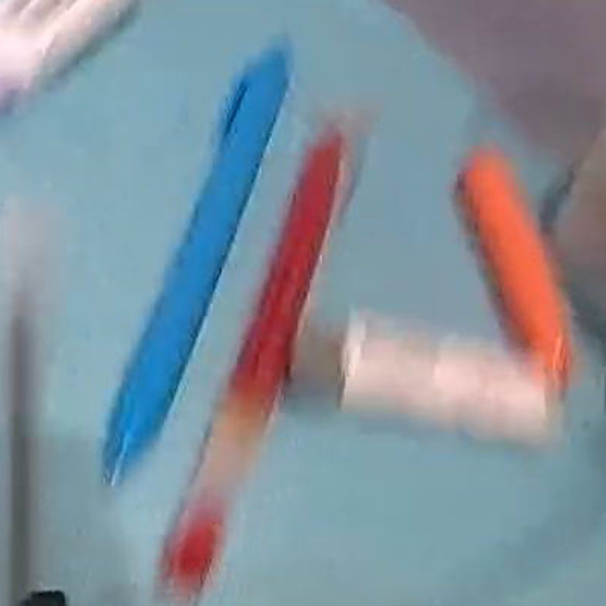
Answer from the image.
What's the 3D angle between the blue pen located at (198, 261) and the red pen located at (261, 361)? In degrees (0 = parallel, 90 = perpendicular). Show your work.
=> Ends: upper (278, 40); lower (110, 481)
Axis, lower to upper (right, down, forward): (0.20, -0.71, 0.67)
Other ends: upper (339, 123); lower (171, 596)
Other axis, lower to upper: (0.24, -0.73, 0.64)
Result: 3 degrees
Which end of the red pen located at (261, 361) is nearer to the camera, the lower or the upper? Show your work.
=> Ends: lower (171, 596); upper (339, 123)
Axis, upper to lower (right, down, forward): (-0.24, 0.73, -0.64)
Result: the lower end
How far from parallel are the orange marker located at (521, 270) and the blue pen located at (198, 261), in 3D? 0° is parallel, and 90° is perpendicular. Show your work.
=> Ends: upper (473, 152); lower (562, 391)
Axis, lower to upper (right, down, forward): (-0.15, -0.78, 0.61)
Other ends: upper (278, 40); lower (110, 481)
Other axis, lower to upper: (0.20, -0.71, 0.67)
Result: 21 degrees
